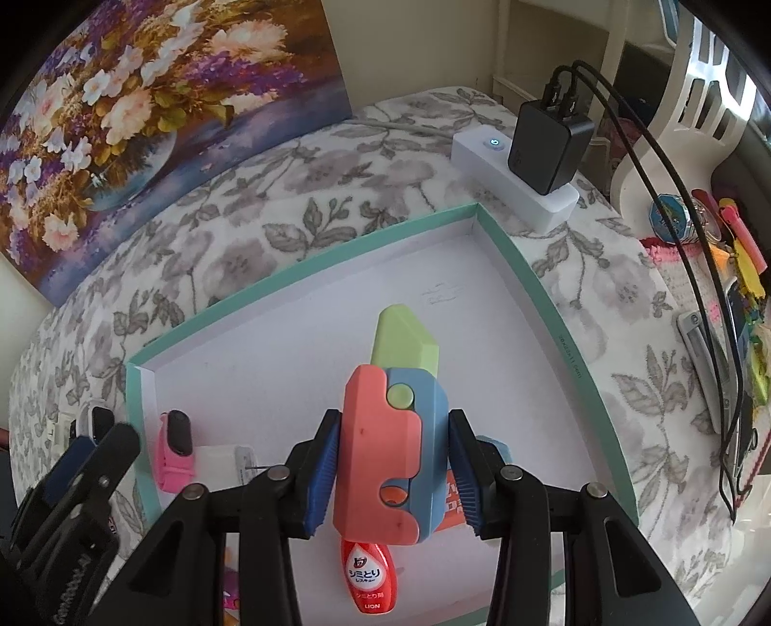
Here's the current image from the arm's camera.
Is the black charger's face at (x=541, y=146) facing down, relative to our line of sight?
Yes
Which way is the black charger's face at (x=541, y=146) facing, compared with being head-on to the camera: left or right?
Left
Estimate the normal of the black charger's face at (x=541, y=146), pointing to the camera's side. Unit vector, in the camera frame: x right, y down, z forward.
x=-0.79, y=0.59, z=-0.14
